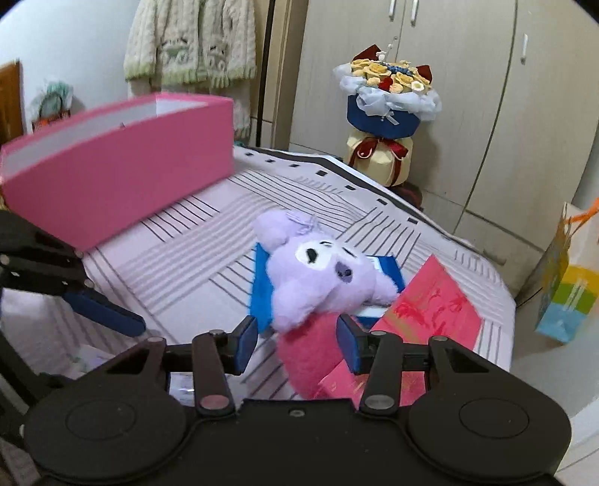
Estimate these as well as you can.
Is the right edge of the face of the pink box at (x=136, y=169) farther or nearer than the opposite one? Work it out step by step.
Normal (right, down, forward): x=0.84, y=0.42, z=-0.36
Result: farther

